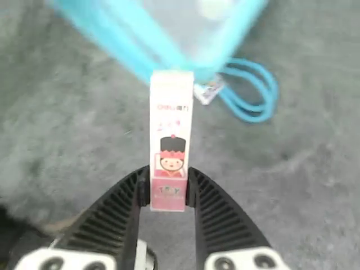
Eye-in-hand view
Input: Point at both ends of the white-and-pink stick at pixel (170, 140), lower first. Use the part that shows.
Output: (168, 211) and (172, 70)
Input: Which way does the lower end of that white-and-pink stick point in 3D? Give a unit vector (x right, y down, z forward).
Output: x=-0.04, y=0.91, z=0.41
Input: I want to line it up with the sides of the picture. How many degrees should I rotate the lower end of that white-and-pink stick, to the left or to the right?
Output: turn it right by 1 deg
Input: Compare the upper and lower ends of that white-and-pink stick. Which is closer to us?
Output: upper
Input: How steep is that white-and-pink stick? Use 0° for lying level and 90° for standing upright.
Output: 13 deg
